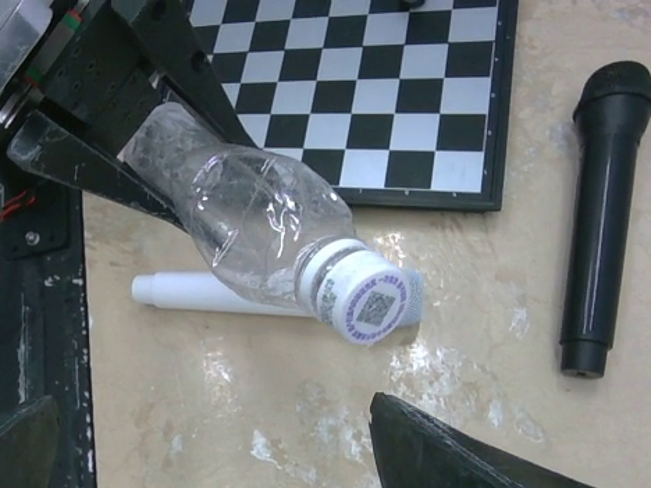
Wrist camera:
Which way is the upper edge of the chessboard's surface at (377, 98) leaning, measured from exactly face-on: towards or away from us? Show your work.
Normal (right, down, forward): x=-0.10, y=-0.45, z=-0.89
Result: away
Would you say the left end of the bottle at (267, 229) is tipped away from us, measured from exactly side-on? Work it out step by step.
Ends: left (138, 127); right (392, 329)
Axis, right to left (right, down, forward): x=-0.64, y=-0.48, z=0.61
Result: yep
